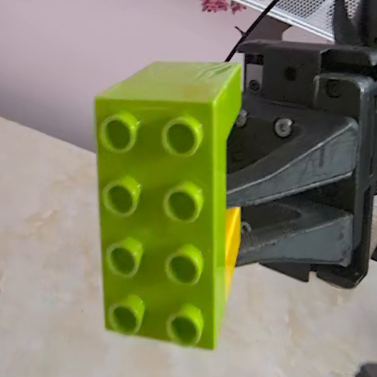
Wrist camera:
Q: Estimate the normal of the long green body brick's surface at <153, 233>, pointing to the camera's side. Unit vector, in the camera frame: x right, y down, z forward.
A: [-0.12, 0.33, -0.94]
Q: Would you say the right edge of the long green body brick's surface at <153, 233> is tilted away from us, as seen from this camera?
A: nope
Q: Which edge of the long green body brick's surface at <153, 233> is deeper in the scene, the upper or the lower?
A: the lower edge
